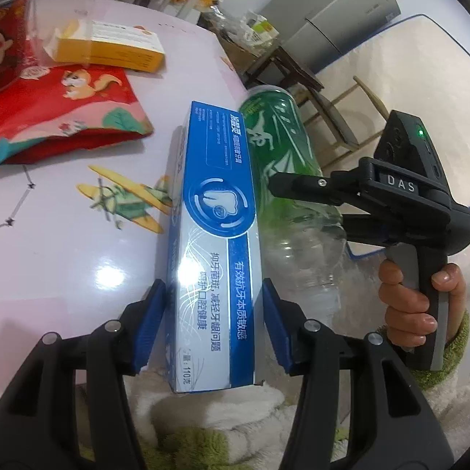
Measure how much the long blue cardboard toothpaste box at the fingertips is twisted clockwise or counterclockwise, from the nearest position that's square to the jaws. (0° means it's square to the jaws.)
0 deg.
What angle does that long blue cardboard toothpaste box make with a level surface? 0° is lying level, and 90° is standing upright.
0 deg.
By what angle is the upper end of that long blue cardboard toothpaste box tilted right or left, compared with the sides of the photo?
0 deg.
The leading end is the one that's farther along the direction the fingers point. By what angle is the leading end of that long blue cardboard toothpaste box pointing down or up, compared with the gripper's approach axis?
Up by 51 deg.
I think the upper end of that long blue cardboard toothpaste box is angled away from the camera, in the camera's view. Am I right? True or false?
True.
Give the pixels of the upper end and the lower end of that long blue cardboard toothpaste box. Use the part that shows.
(213,101) and (215,393)
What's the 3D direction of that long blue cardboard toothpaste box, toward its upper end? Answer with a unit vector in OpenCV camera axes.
(-0.04, -0.92, 0.38)
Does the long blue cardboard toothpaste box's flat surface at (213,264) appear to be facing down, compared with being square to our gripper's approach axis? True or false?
False.
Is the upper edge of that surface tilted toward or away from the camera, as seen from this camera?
Away.
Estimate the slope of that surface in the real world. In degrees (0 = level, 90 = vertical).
16 deg.
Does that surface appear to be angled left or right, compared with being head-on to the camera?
Right.
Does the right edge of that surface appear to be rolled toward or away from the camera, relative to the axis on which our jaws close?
Away.
